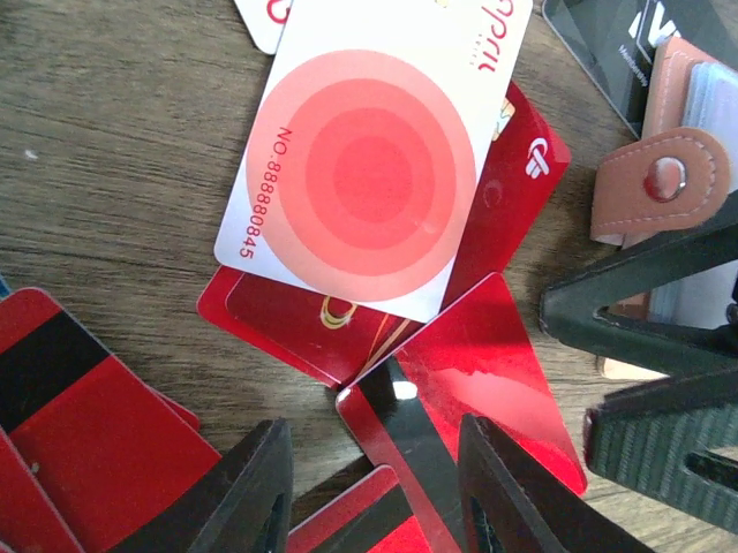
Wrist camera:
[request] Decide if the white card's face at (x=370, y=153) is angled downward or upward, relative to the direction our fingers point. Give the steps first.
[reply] Normal (right, down, forward): [0.41, 0.11, -0.90]
Fingers: [0.01, -0.41, 0.91]
Result: upward
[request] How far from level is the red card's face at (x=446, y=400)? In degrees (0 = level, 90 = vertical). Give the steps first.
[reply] Normal (right, down, forward): [0.43, 0.10, -0.90]
Up: [0.39, 0.11, -0.92]
Result: 3 deg
